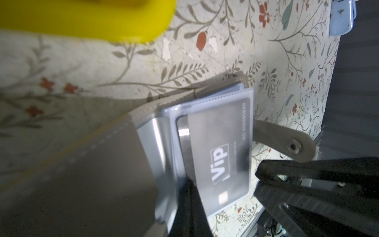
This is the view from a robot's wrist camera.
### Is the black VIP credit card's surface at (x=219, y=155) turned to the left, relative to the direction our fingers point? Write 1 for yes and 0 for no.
0

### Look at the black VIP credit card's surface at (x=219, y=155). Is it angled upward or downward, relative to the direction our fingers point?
Upward.

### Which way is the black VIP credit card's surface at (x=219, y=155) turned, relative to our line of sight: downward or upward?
Downward.

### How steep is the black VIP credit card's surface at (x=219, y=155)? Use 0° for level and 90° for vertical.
17°.

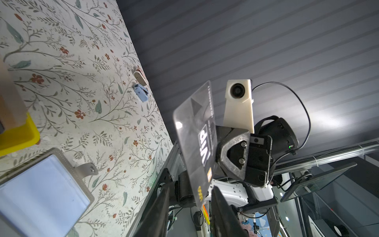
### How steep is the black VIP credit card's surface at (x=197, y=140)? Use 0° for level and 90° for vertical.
29°.

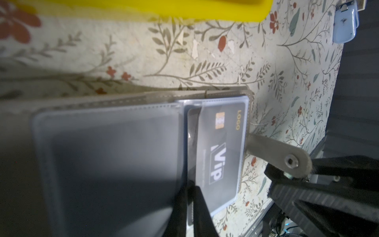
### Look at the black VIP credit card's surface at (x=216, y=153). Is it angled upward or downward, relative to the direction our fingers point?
Upward.

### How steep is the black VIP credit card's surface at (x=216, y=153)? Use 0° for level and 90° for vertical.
1°.

